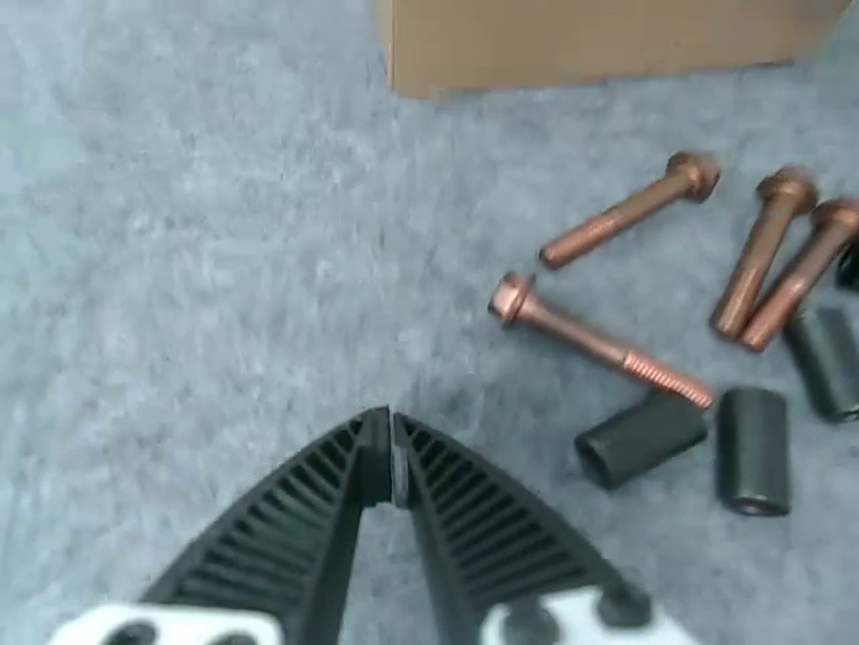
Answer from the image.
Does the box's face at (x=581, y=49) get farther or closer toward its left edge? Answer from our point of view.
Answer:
Closer.
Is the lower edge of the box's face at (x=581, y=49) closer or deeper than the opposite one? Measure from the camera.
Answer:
Deeper.
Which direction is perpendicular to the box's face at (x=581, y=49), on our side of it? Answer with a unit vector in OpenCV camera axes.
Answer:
[0.18, 0.89, -0.41]
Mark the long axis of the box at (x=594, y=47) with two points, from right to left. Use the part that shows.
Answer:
(x=844, y=37) and (x=380, y=59)
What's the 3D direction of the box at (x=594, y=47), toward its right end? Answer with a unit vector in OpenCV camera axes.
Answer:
[0.98, -0.12, 0.16]
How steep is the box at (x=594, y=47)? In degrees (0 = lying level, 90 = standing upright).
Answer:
2°.
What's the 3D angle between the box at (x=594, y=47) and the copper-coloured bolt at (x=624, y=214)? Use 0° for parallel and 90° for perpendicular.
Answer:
23°.
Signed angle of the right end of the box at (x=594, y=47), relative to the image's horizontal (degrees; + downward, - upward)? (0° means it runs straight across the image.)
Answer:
-3
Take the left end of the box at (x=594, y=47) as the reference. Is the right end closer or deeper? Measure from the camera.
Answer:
Deeper.
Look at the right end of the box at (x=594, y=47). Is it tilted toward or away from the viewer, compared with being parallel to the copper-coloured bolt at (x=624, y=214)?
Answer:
Toward.
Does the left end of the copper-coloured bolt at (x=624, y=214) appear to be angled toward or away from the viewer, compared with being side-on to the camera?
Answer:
Toward.
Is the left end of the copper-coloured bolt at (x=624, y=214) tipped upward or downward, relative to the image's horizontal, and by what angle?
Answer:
30° down.
